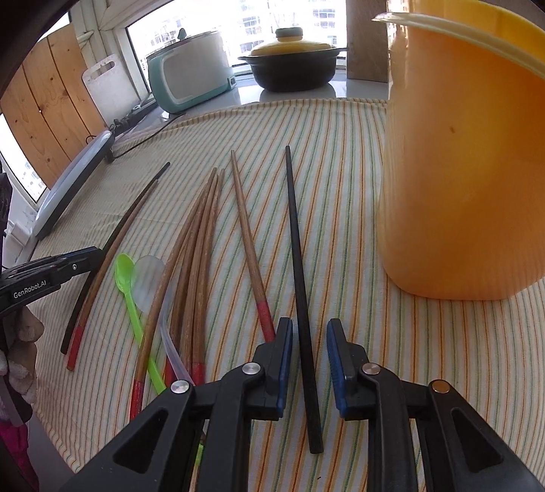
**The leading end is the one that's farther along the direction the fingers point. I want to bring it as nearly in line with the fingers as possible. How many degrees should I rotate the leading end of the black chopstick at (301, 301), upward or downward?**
turn it down by 45 degrees

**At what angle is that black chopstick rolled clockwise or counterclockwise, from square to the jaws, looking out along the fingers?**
CCW by 8 degrees

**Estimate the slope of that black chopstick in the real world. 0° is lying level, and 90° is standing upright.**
0 degrees

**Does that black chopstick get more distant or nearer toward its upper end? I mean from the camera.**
more distant

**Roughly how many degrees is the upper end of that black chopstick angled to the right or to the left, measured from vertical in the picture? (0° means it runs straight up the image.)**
left by 6 degrees

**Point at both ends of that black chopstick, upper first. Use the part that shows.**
(287, 146) and (317, 453)

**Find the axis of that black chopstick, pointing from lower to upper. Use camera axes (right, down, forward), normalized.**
[-0.02, -0.83, 0.56]

